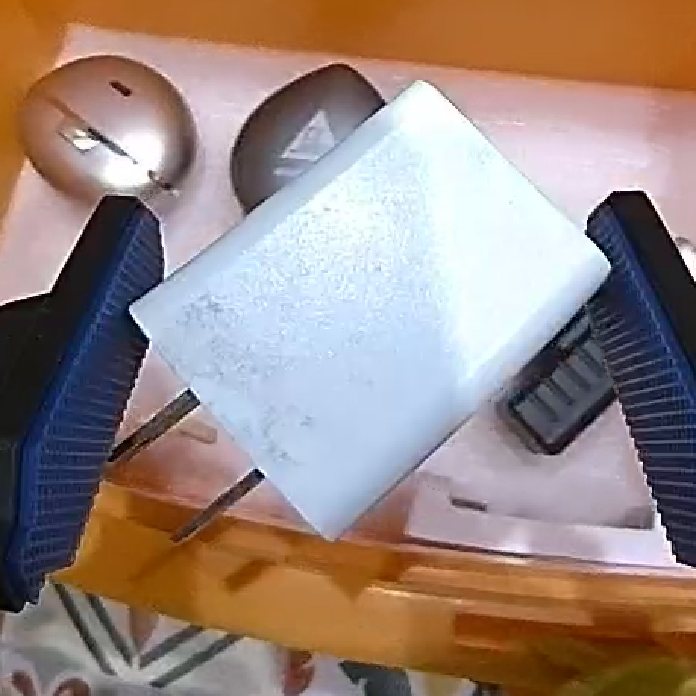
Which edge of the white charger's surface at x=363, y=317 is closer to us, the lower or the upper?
lower
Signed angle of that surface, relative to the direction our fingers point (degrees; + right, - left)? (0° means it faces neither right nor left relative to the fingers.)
0
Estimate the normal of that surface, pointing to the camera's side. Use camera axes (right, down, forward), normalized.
(-0.02, -0.11, -0.99)
